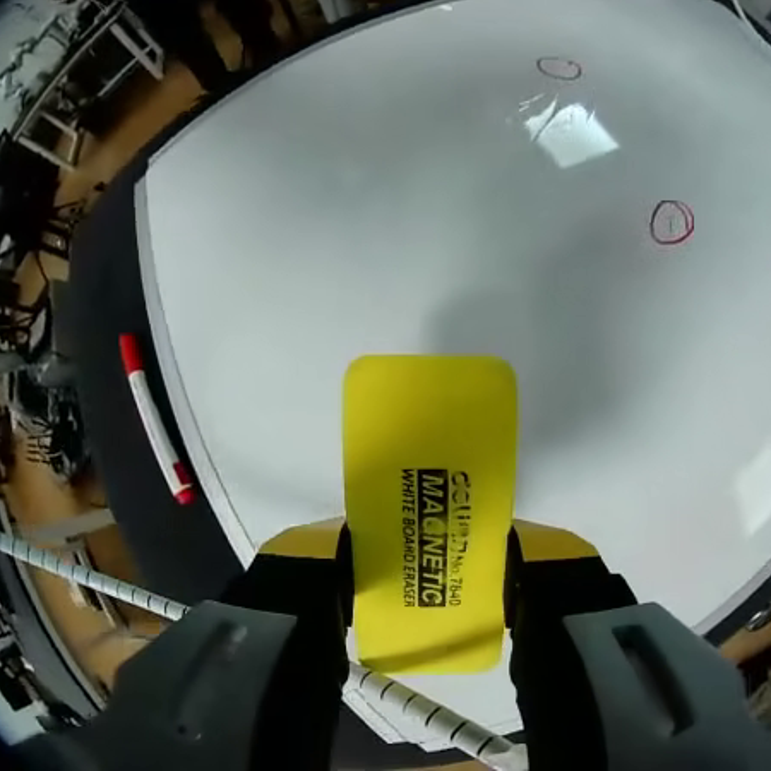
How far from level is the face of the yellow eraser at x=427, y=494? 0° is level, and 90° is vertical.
8 degrees.
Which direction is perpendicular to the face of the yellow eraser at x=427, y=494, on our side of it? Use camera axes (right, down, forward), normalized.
(-0.10, -0.08, -0.99)
